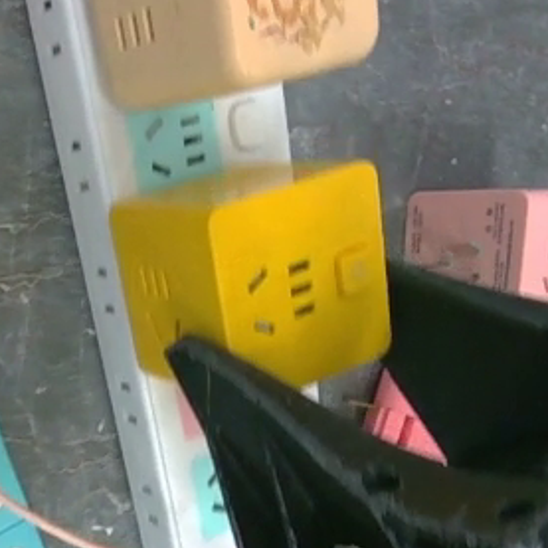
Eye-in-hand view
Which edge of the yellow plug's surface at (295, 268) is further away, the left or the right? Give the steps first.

Normal (right, down, forward): [0.59, 0.08, -0.81]
Result: right

